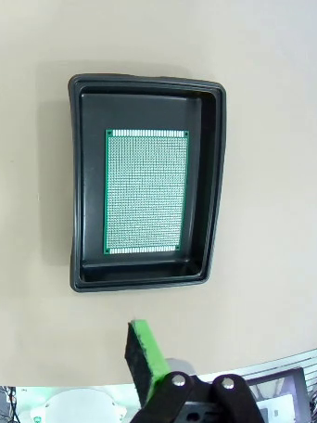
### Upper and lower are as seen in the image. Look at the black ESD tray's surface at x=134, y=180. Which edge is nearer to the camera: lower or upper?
upper

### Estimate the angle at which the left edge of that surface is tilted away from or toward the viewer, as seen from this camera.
toward by 15°

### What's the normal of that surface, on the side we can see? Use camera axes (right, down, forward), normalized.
x=0.32, y=0.31, z=-0.89

